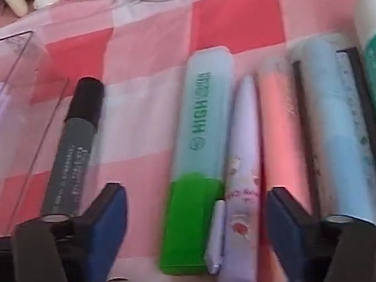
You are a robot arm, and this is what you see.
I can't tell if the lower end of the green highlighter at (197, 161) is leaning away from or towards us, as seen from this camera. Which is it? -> Towards us.
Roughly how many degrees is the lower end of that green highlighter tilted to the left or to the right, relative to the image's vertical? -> 8 degrees to the left.
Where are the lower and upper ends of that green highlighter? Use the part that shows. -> (180, 276) and (214, 46)
